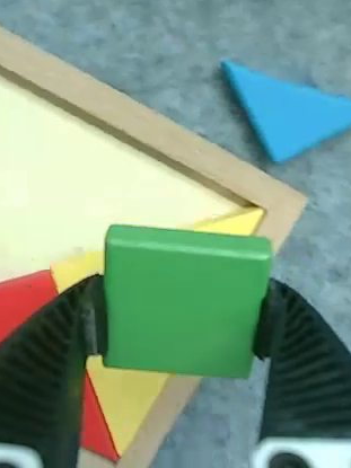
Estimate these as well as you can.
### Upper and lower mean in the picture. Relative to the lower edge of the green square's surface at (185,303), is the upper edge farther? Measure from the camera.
No.

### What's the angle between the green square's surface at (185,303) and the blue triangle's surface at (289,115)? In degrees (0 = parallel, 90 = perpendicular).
13°.

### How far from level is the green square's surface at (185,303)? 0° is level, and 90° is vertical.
12°.

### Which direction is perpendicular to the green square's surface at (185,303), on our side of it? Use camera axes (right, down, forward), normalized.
(-0.05, 0.43, -0.90)

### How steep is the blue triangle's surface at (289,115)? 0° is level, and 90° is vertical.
1°.

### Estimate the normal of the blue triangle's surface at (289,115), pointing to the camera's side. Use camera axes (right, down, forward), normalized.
(0.00, 0.22, -0.97)

